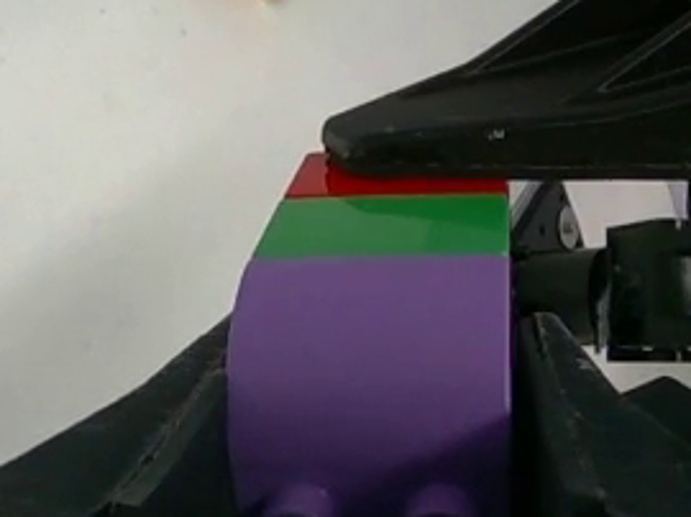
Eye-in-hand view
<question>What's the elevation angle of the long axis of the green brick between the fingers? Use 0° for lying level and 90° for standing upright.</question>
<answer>50 degrees</answer>
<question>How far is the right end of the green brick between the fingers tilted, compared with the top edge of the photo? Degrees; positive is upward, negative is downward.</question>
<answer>2</answer>
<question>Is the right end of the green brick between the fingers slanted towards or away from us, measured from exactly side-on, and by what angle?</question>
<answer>away from us by 5 degrees</answer>
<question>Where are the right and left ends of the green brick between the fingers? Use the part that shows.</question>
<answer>column 508, row 223 and column 256, row 229</answer>
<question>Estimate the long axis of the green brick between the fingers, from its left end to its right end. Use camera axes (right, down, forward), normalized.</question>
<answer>(1.00, -0.03, 0.05)</answer>
